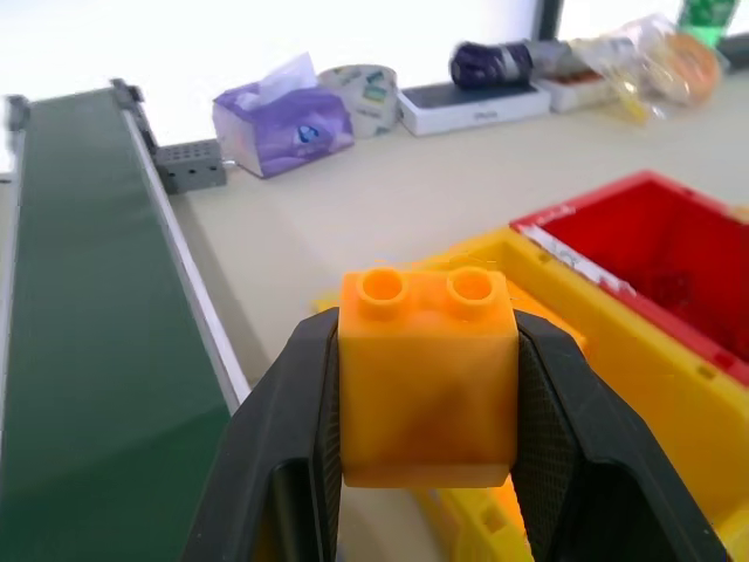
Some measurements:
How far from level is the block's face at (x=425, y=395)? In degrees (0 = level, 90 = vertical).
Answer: 54°
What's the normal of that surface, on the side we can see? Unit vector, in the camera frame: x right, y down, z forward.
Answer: x=-0.03, y=0.06, z=-1.00
